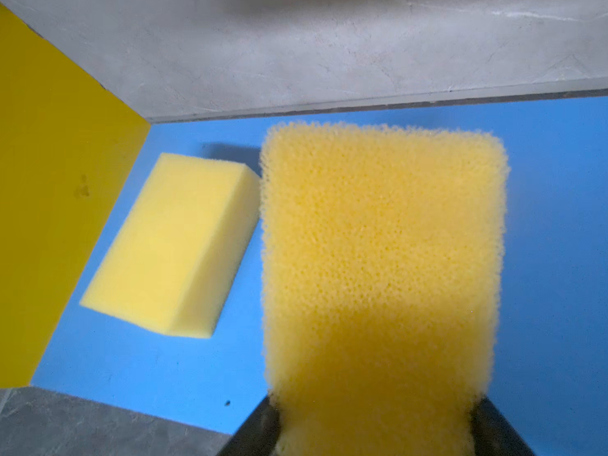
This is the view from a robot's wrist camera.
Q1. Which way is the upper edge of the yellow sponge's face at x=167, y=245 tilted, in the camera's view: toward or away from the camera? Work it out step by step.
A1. Normal (right, down, forward): [-0.41, -0.39, -0.83]
Result: away

